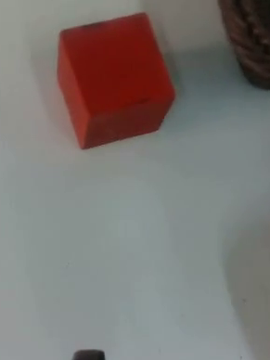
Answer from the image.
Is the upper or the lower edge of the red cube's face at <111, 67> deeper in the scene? The upper edge
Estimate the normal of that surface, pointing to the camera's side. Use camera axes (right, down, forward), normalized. (0.15, -0.29, -0.94)
